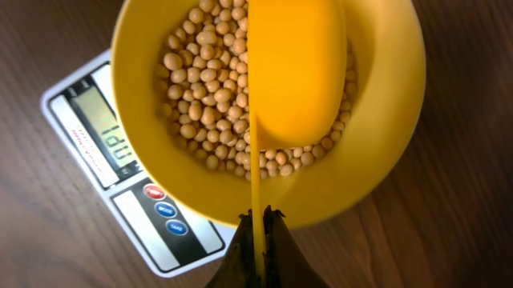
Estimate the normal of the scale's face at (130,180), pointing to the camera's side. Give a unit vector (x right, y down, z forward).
(-0.08, 0.24, -0.97)
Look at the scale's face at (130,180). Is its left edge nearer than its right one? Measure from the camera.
no
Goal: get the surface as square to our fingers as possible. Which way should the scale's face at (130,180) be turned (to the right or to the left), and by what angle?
turn it 5 deg right
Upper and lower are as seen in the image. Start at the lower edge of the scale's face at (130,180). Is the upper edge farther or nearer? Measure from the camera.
nearer
